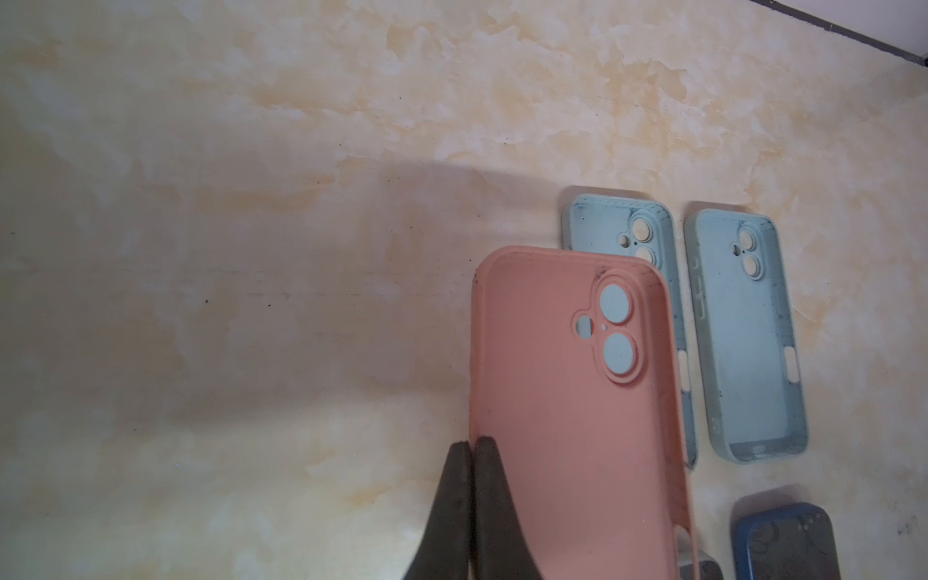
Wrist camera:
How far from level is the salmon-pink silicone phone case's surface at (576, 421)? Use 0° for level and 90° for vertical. 2°
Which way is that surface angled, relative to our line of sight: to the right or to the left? right
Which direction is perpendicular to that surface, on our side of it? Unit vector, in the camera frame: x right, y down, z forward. (0.29, -0.16, -0.94)
